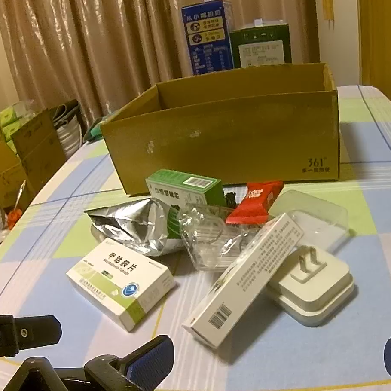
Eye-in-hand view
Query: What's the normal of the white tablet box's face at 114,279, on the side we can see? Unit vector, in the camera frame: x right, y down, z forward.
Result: (-0.23, -0.85, -0.48)
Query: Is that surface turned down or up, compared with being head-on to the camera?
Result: up
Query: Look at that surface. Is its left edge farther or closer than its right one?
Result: farther
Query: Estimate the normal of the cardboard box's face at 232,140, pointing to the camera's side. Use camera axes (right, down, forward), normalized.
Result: (-0.26, 0.56, -0.78)
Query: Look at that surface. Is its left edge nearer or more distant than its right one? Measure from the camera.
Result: more distant
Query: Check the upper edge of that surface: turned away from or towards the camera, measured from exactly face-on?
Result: towards
